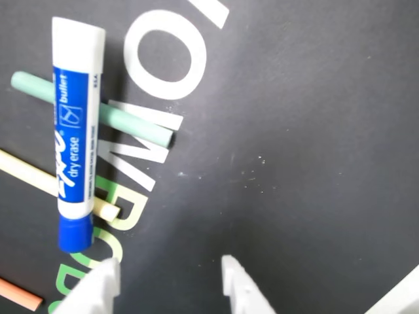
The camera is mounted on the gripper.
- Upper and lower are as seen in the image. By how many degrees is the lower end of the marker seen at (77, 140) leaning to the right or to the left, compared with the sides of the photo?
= to the left by 2 degrees
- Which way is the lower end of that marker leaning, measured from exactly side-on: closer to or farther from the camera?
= farther from the camera
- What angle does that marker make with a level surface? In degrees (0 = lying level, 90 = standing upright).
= 2 degrees
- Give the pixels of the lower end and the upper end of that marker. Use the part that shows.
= (74, 252) and (80, 22)
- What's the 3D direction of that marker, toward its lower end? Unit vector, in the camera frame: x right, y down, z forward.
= x=-0.25, y=0.89, z=0.39
